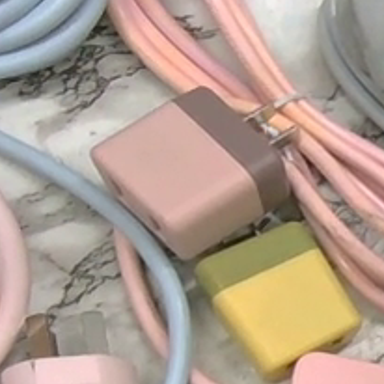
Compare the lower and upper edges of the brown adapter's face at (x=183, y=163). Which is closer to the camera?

Lower.

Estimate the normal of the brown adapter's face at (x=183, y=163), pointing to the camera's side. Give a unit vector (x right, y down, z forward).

[-0.19, -0.47, -0.86]

